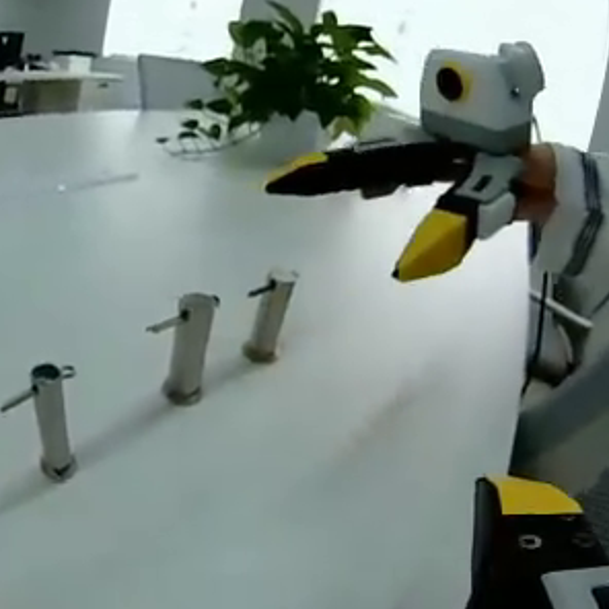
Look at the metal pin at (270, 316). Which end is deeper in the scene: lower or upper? Lower.
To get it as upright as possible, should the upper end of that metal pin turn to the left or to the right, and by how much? 0 deg.
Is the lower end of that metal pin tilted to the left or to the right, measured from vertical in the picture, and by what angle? Left by 15 deg.
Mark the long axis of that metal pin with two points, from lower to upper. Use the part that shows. (257, 362) and (282, 269)
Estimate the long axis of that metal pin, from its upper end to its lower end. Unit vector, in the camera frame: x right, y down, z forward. (-0.26, 0.85, 0.45)
